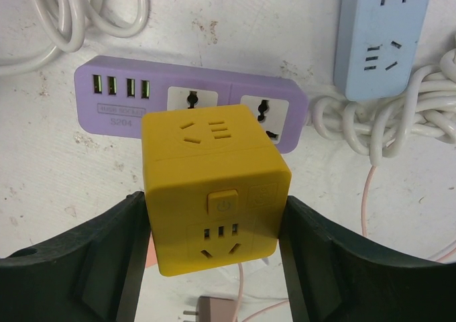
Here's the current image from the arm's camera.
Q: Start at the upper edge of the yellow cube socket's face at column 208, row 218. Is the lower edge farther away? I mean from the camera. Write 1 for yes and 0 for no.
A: 1
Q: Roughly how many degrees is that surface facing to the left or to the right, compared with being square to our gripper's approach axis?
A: to the right by 12 degrees
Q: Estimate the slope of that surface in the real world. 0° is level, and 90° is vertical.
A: 11 degrees
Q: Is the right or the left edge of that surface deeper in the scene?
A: the right edge
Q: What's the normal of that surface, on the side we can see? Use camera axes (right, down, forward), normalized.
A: x=0.22, y=0.55, z=-0.81
